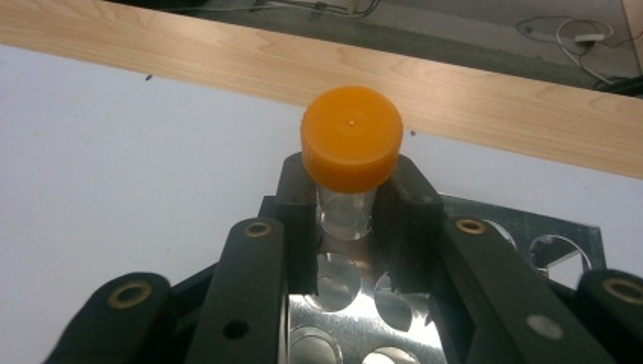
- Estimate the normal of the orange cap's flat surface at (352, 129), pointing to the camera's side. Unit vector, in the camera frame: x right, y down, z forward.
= (-0.02, -0.37, -0.93)
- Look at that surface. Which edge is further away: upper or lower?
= the upper edge
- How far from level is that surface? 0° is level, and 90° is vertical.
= 9 degrees
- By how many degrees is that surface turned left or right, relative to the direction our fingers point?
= 2 degrees left
